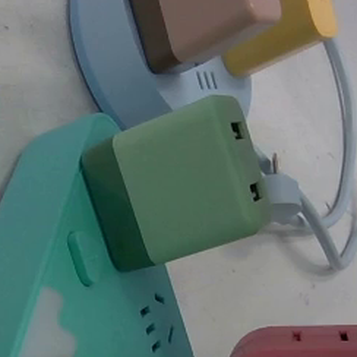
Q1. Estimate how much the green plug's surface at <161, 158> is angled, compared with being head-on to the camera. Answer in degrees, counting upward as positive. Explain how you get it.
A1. Normal (right, down, forward): (-0.26, -0.05, -0.96)
Result: 5

